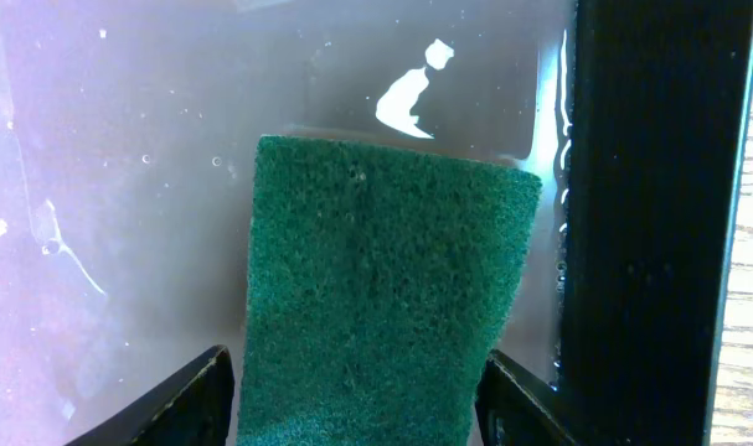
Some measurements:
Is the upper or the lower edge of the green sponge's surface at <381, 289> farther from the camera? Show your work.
Normal (right, down, forward): (-0.01, 0.15, -0.99)
Result: the lower edge
